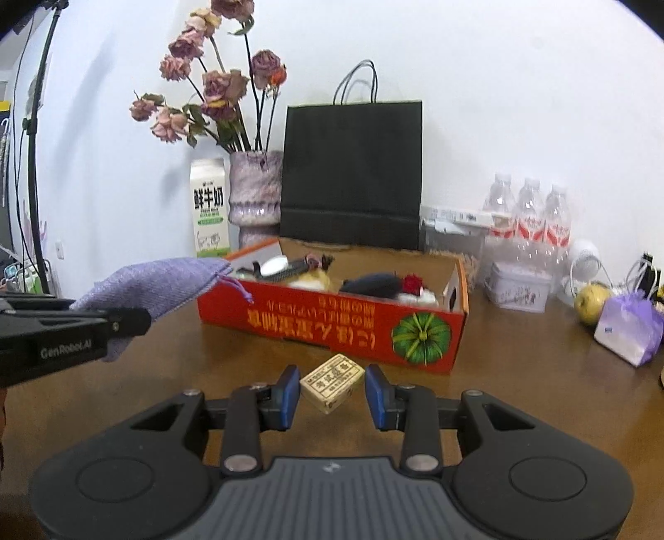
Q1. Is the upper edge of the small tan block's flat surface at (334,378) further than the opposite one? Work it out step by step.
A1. Normal (right, down, forward): [0.10, -0.89, -0.45]
Result: yes

